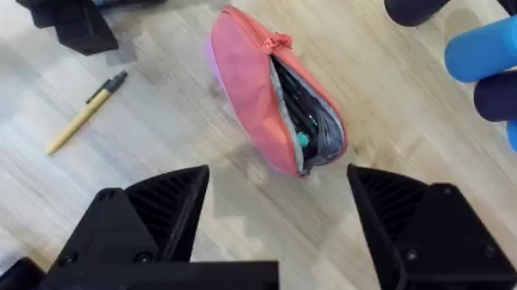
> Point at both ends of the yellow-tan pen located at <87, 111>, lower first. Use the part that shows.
<47, 155> and <124, 70>
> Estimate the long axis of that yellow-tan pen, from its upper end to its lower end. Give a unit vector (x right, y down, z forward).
(-0.67, 0.74, 0.01)
